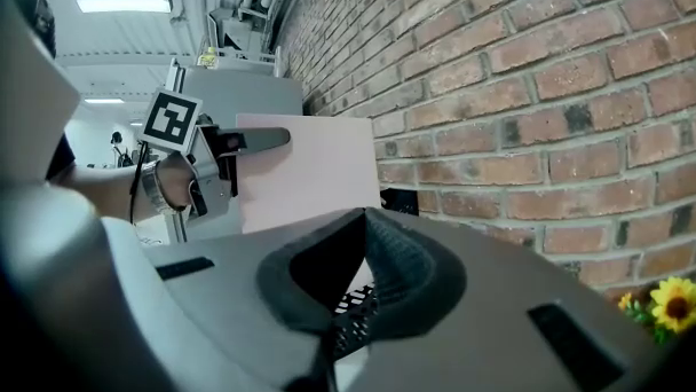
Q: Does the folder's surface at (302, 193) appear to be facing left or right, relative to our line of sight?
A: right
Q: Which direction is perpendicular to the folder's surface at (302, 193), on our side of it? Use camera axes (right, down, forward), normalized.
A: (0.38, 0.10, -0.92)
